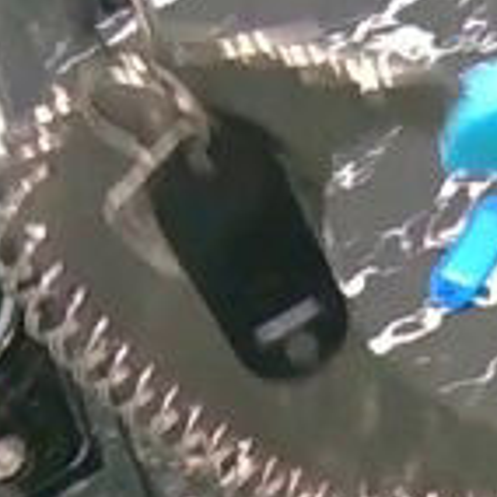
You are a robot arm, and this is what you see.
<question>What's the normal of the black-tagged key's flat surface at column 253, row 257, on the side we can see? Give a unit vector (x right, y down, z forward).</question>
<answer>x=0.02, y=0.34, z=-0.94</answer>
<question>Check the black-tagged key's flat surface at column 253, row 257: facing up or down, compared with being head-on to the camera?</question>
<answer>Down</answer>
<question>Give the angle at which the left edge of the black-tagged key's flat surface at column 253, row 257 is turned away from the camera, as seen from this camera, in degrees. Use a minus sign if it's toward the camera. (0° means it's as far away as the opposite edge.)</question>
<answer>-1</answer>
